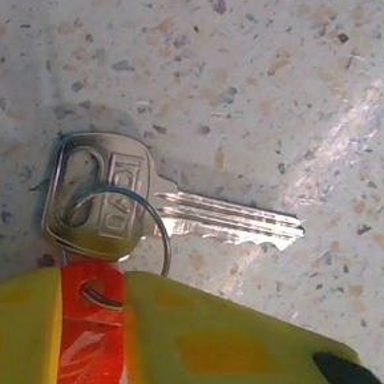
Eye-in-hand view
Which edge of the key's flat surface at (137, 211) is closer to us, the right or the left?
The left edge
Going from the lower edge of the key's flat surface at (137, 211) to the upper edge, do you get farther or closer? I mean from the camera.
Closer
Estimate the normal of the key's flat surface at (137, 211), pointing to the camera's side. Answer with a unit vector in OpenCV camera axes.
x=0.31, y=0.10, z=-0.94
